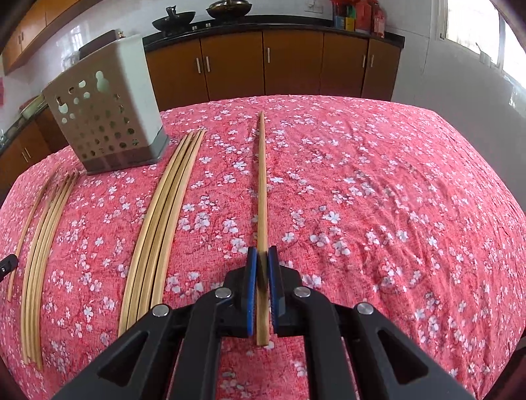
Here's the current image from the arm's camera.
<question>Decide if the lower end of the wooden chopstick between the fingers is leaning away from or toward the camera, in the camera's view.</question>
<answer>toward the camera</answer>
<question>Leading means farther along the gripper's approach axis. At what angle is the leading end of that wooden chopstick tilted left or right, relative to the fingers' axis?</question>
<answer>0 deg</answer>
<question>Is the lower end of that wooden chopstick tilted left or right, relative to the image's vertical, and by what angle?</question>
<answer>0 deg</answer>
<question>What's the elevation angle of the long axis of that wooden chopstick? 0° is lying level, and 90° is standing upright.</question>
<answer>1 deg</answer>
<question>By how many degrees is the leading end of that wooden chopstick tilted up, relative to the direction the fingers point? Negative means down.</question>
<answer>34</answer>
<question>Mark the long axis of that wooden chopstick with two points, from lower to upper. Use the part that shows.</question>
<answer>column 262, row 345 and column 262, row 111</answer>
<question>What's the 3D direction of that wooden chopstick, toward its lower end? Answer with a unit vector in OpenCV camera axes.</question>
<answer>[0.00, 0.75, -0.66]</answer>
